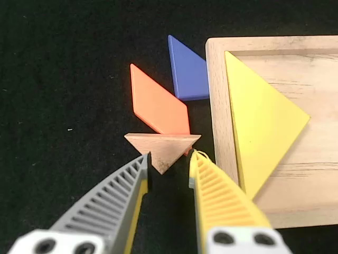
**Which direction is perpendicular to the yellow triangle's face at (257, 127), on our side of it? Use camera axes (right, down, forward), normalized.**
x=-0.02, y=-0.22, z=-0.98

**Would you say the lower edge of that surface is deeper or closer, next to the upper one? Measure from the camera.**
closer

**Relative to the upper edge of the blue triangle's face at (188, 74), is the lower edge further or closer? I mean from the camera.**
closer

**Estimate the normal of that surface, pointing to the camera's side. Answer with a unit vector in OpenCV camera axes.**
x=0.03, y=-0.22, z=-0.98

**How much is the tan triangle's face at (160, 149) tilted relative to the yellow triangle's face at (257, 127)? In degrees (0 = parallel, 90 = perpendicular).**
26 deg

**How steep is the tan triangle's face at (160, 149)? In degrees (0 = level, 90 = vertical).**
27 deg

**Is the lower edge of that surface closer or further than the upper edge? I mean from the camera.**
further

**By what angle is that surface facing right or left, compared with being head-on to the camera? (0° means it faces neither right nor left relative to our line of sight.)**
left by 18 deg

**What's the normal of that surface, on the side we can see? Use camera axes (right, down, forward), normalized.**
x=-0.26, y=0.16, z=-0.95

